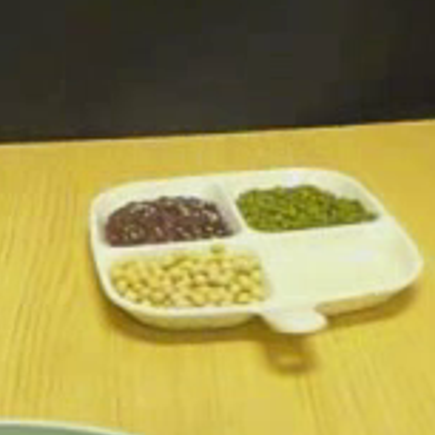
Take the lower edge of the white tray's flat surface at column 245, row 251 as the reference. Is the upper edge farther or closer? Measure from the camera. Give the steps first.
Normal (right, down, forward): x=0.03, y=-0.88, z=-0.47
Result: farther
